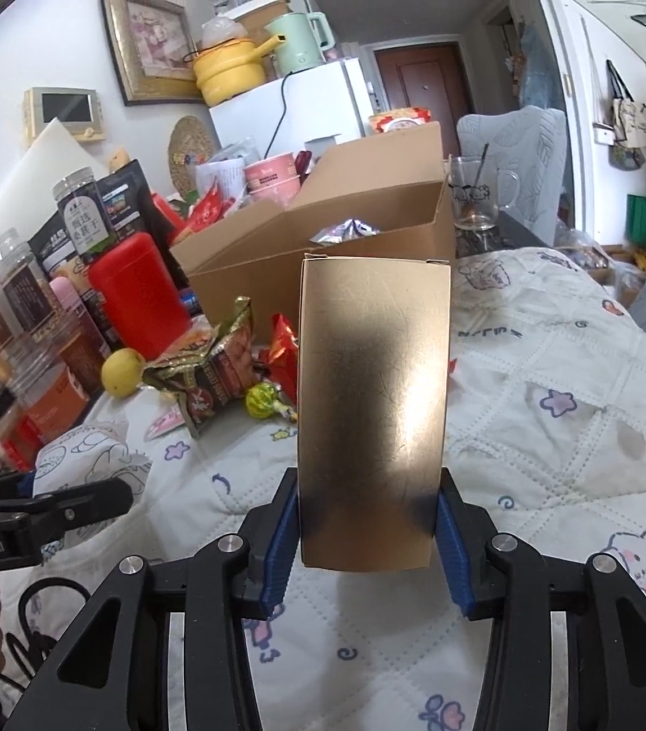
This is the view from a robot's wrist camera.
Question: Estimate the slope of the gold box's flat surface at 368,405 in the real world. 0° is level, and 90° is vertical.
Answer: 55 degrees

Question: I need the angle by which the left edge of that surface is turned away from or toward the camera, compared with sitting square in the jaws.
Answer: toward by 3 degrees

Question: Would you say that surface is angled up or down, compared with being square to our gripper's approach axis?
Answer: up

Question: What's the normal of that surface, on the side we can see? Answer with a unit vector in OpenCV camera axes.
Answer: (-0.08, 0.02, -1.00)

